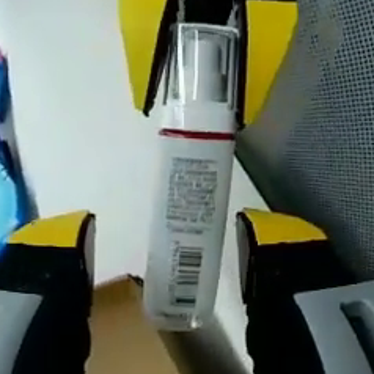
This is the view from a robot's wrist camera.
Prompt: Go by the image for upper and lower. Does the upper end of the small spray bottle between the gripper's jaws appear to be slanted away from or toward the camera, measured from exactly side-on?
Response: toward

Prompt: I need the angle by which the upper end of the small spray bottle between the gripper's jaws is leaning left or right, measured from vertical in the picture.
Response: right by 5 degrees

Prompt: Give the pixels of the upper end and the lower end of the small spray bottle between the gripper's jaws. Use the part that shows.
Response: 203,24 and 176,330

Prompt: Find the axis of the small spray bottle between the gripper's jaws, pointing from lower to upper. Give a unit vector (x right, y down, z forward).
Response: [0.08, -0.99, -0.15]

